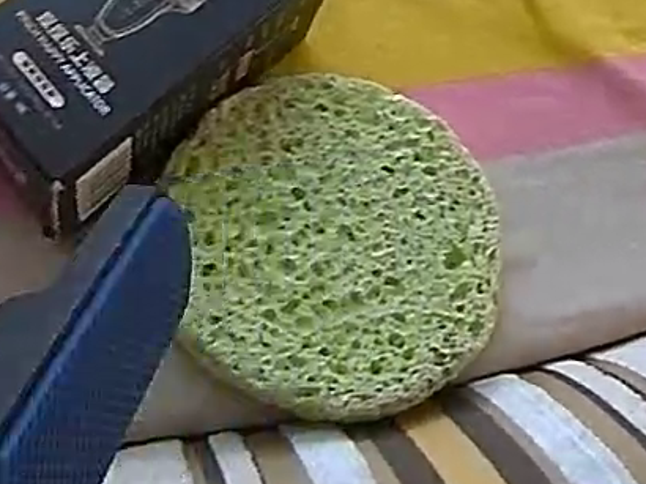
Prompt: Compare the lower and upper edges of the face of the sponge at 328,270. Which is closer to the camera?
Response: Lower

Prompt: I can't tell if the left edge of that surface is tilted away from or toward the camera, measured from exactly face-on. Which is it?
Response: Toward

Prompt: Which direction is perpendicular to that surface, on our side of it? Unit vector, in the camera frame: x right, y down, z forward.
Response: x=0.21, y=-0.29, z=-0.94

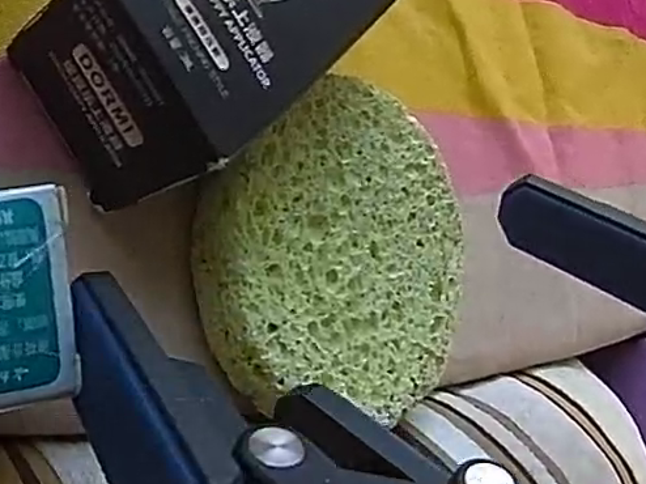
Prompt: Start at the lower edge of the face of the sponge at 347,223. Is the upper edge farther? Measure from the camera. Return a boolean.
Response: True

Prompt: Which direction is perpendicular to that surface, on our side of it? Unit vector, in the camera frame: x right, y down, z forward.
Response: x=0.69, y=-0.16, z=-0.70

